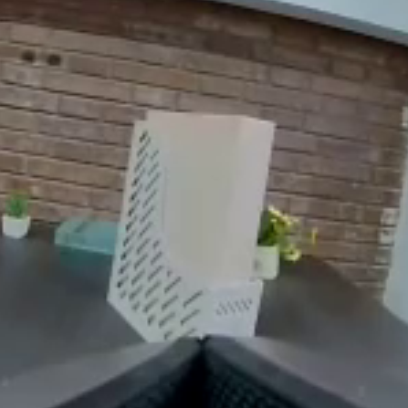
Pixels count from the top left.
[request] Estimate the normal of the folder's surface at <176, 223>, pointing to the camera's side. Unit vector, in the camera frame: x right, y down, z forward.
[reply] (-0.80, -0.05, -0.60)
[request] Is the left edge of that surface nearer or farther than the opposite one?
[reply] farther
